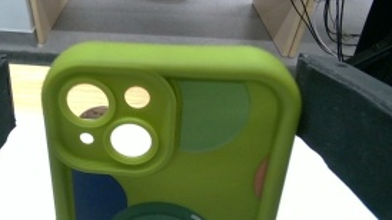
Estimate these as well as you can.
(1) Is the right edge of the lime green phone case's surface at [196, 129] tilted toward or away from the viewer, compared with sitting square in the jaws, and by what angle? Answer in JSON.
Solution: {"direction": "toward", "degrees": 5}
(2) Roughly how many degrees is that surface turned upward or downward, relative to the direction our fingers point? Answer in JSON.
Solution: {"direction": "down", "degrees": 3}
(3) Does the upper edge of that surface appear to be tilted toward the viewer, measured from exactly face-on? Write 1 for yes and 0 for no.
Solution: 1
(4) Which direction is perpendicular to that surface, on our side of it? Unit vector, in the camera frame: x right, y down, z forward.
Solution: x=0.13, y=0.52, z=-0.85
